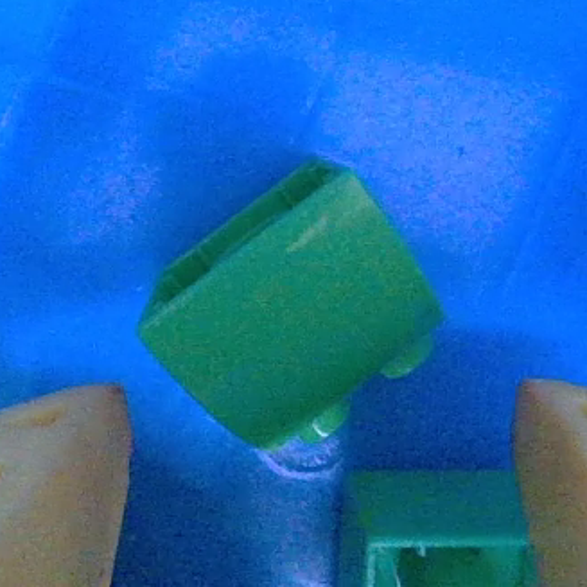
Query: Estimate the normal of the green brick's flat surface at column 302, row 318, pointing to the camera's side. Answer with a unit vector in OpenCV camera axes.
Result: [0.14, 0.31, -0.94]
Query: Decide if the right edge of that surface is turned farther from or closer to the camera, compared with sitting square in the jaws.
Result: farther
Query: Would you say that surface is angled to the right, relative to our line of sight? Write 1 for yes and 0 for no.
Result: 1
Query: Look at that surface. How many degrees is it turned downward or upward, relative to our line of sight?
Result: 21° down
